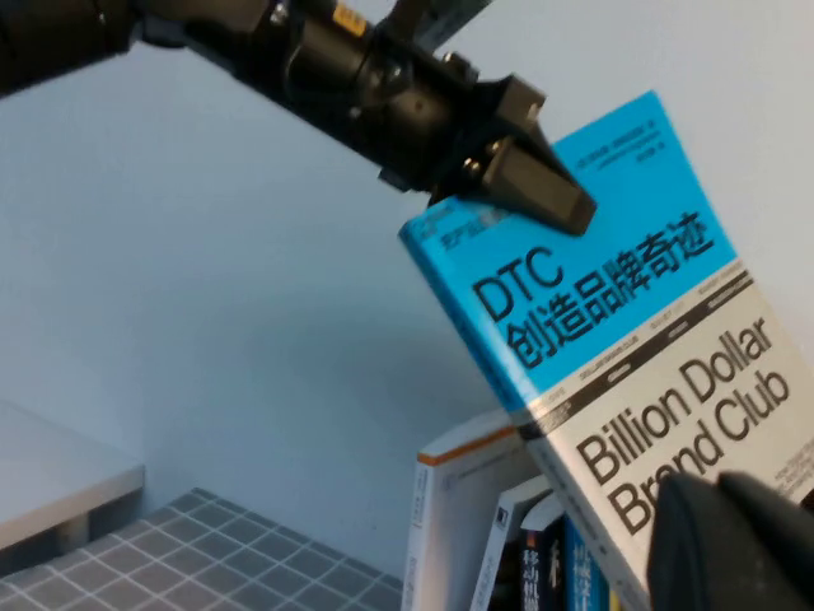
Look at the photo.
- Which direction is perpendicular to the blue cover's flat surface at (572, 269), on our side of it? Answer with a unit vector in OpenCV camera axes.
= x=0.45, y=-0.22, z=-0.87
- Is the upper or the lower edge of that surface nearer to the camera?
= lower
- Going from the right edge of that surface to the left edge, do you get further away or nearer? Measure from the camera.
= nearer
